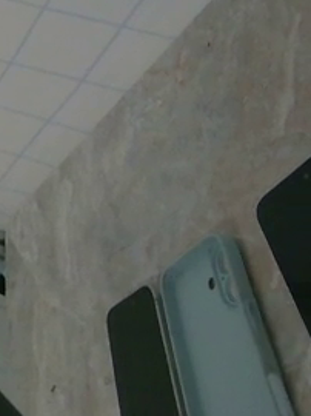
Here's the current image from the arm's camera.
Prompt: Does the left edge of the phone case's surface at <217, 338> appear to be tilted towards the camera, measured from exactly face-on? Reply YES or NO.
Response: NO

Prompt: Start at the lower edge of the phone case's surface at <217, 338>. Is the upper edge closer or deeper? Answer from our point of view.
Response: Deeper

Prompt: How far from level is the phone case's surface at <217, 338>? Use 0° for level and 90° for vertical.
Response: 1°

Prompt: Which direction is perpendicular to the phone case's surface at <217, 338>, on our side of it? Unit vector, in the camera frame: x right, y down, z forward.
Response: x=-0.85, y=-0.17, z=-0.50

